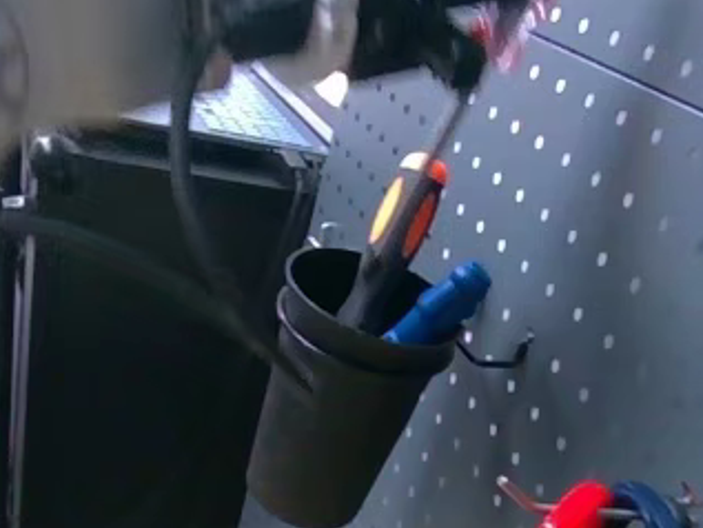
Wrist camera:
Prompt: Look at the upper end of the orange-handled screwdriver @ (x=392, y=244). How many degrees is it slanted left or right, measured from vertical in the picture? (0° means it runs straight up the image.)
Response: Right by 24°.

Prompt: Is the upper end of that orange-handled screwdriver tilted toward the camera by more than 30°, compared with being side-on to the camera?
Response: No.

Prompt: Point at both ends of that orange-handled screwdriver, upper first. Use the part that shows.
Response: (x=432, y=156) and (x=355, y=327)

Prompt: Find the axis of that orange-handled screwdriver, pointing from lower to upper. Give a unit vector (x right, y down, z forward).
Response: x=0.39, y=-0.88, z=-0.28

